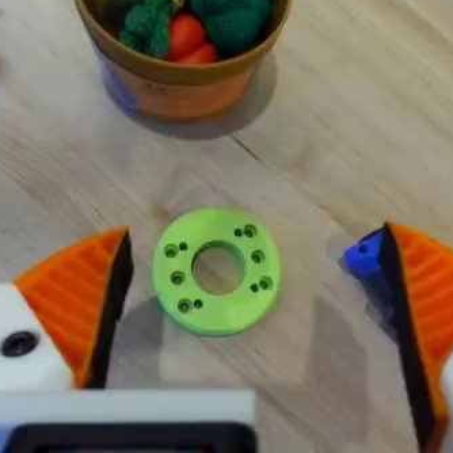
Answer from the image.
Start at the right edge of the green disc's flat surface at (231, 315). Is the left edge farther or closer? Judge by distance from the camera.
Closer.
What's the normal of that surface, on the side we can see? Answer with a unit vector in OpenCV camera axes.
(0.15, -0.26, -0.95)
